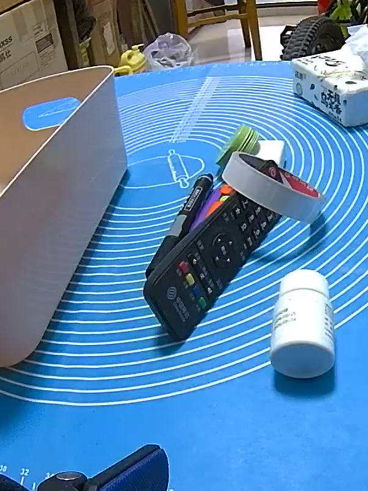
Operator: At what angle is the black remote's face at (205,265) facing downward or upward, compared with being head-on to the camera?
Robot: down by 3 degrees
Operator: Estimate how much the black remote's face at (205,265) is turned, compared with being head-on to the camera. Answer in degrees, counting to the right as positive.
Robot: 48
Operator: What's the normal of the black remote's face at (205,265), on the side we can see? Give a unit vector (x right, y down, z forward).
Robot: (0.71, 0.01, -0.71)
